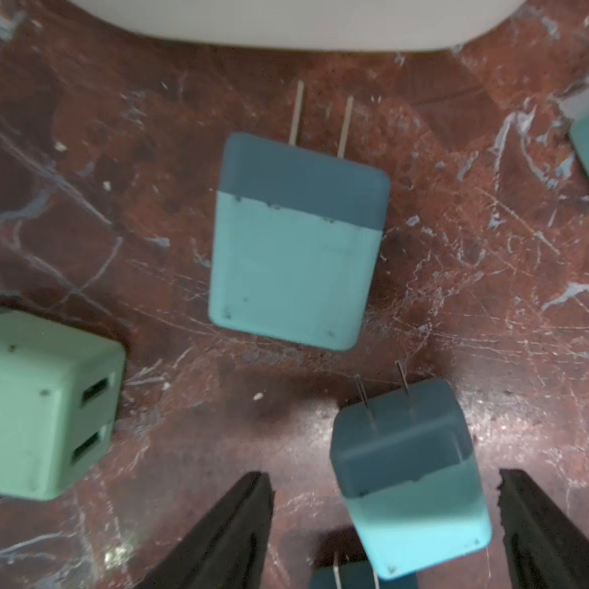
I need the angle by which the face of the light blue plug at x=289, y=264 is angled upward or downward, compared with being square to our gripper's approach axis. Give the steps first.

Normal (right, down, forward): [-0.20, 0.23, -0.95]
Fingers: [0.23, -0.44, 0.87]
Result: 13 deg up

